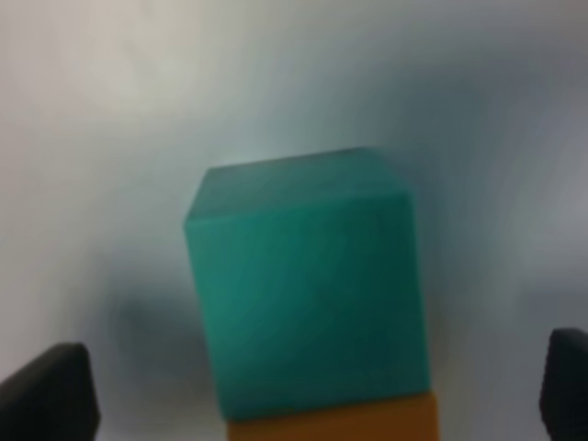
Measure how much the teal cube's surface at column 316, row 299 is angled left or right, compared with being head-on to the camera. Right by 7 degrees
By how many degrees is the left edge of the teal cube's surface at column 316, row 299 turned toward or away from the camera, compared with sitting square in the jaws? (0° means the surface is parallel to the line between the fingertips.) Toward the camera by 4 degrees
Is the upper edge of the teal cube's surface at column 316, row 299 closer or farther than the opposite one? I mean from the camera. Closer
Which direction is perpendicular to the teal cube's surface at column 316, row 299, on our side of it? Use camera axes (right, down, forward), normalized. (0.08, 0.24, -0.97)
